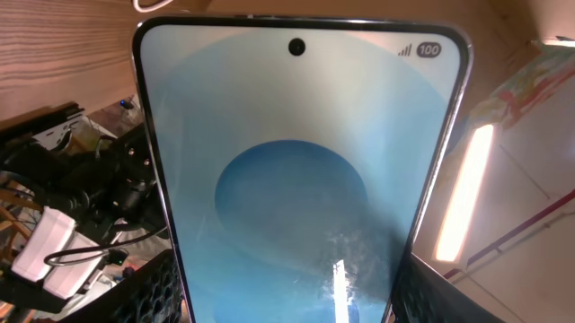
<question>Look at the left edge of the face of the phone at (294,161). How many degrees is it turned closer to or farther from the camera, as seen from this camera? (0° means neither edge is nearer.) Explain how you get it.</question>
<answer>Normal (right, down, forward): (-0.06, 0.46, -0.89)
Result: Farther from the camera by 3°.</answer>
